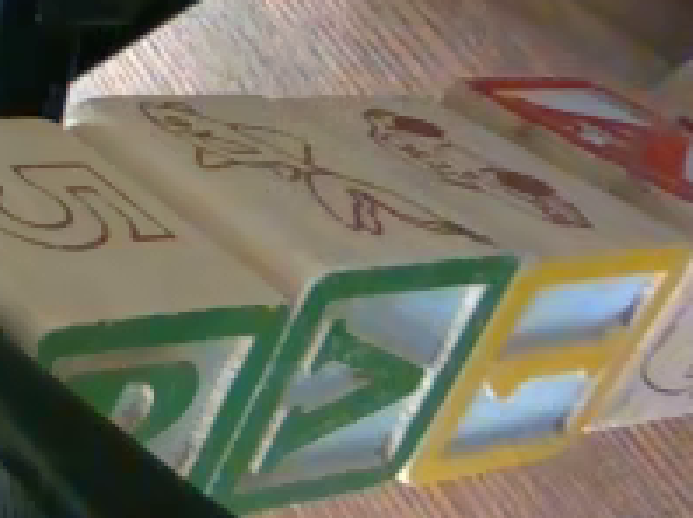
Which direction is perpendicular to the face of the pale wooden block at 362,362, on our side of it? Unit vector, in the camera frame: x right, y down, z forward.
(0.73, 0.51, -0.45)

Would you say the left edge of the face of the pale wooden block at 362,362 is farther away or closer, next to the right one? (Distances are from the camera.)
Closer

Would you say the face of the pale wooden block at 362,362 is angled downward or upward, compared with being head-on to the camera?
Downward

